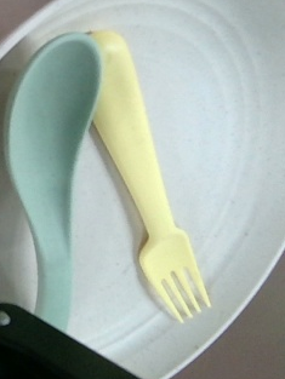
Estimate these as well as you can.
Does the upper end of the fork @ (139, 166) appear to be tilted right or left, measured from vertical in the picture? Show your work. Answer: Ends: upper (98, 30); lower (186, 321)
Result: left
